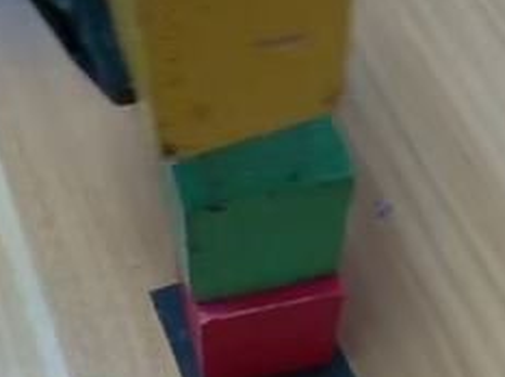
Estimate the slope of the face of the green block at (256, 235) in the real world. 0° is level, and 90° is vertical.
87 deg
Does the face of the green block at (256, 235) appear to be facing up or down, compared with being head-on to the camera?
Down
